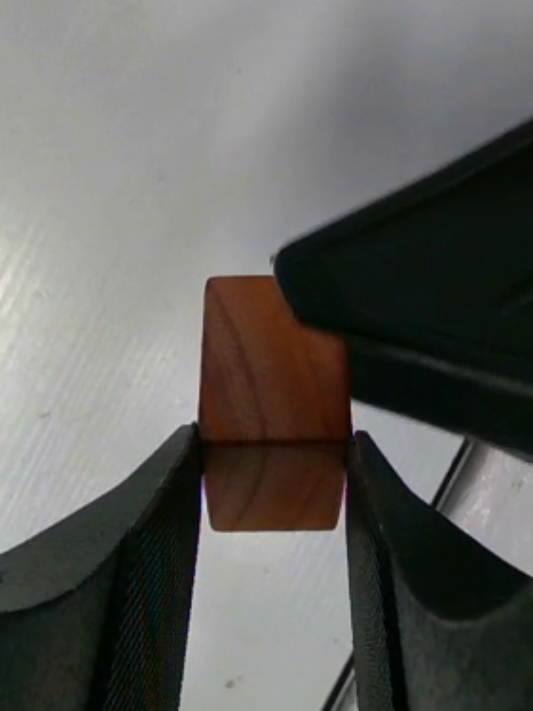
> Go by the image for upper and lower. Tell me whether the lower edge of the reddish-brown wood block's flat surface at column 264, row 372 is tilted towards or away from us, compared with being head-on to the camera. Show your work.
Normal (right, down, forward): x=0.00, y=-0.39, z=-0.92
Result: Towards.
